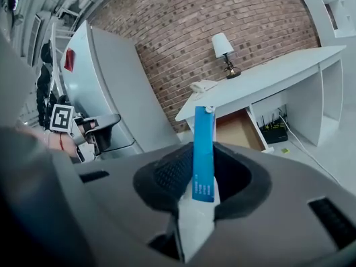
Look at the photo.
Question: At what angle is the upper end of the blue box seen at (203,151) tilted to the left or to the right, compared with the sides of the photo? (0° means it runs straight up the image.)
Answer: 1° to the right

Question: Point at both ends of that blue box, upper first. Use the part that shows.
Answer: (204,106) and (202,201)

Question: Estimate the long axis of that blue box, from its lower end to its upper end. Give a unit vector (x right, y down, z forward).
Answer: [0.07, -1.00, 0.03]

